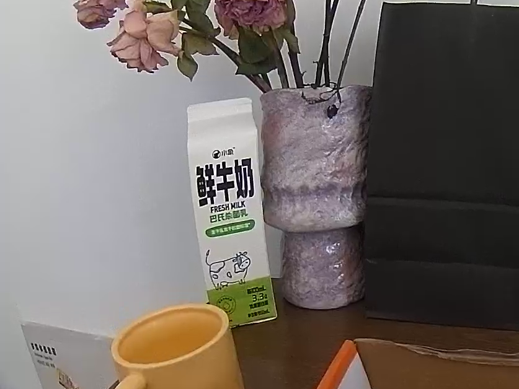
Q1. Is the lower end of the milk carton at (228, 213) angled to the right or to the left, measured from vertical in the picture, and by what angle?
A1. Right by 6 degrees.

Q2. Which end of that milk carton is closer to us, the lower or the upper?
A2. Upper.

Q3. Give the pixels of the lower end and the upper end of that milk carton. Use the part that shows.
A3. (245, 326) and (221, 100)

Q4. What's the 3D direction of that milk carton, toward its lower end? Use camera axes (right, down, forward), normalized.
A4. x=0.11, y=0.99, z=0.12

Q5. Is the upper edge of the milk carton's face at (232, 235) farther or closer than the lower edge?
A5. Closer.

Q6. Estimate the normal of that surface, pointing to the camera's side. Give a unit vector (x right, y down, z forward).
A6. x=0.13, y=0.14, z=-0.98

